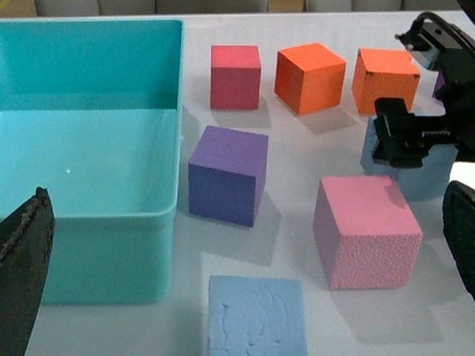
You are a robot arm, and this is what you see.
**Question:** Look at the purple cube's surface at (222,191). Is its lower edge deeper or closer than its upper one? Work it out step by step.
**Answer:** Normal (right, down, forward): x=-0.21, y=0.67, z=-0.71
Result: deeper

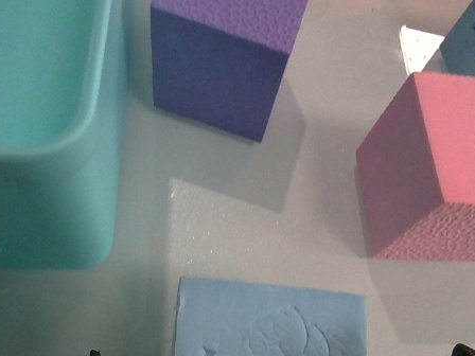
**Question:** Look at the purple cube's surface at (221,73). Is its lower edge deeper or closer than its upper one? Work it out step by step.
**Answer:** Normal (right, down, forward): x=-0.26, y=0.82, z=-0.51
Result: deeper

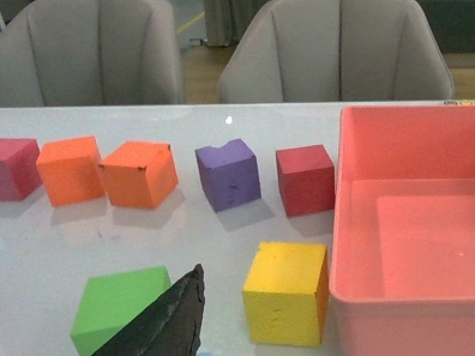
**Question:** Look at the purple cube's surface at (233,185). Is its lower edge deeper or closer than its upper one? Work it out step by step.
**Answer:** Normal (right, down, forward): x=0.31, y=0.46, z=-0.83
Result: deeper

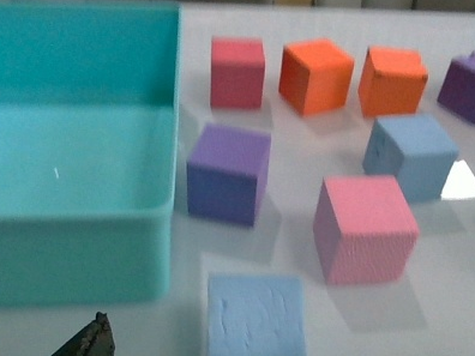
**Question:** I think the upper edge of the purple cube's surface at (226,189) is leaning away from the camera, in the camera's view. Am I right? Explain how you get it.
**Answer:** Normal (right, down, forward): x=-0.21, y=0.65, z=-0.73
Result: no

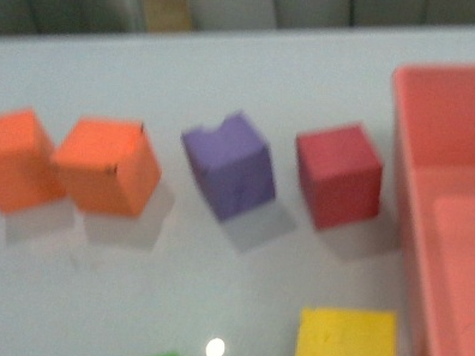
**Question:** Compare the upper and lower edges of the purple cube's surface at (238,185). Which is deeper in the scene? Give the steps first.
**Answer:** Normal (right, down, forward): x=0.38, y=0.58, z=-0.72
Result: the lower edge

